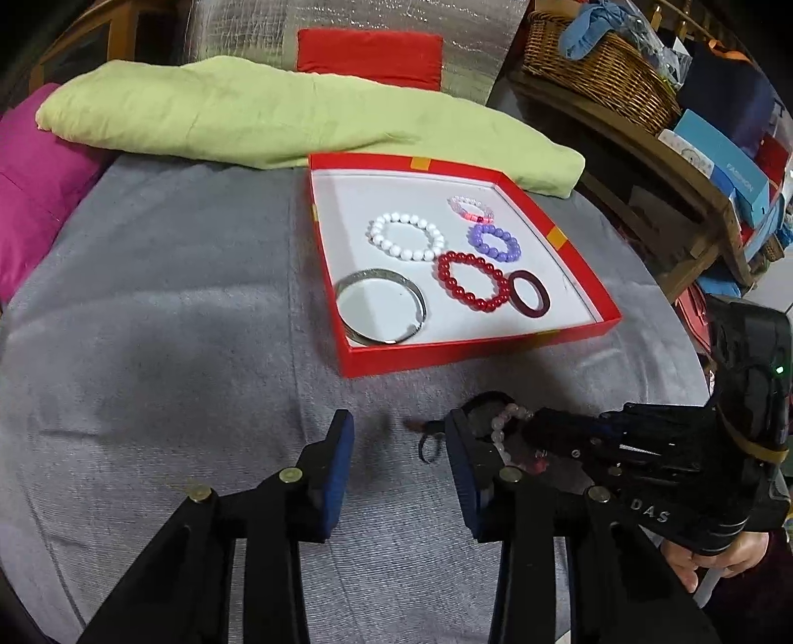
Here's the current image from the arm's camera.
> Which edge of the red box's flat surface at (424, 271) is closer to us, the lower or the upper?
The lower edge.
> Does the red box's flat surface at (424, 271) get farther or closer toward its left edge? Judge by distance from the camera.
Closer.
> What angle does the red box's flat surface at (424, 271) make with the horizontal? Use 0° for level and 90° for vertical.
1°.
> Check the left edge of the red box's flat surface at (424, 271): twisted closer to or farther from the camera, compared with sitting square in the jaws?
Closer to the camera.
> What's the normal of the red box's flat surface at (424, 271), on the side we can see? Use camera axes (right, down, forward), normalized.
[0.22, -0.61, -0.76]
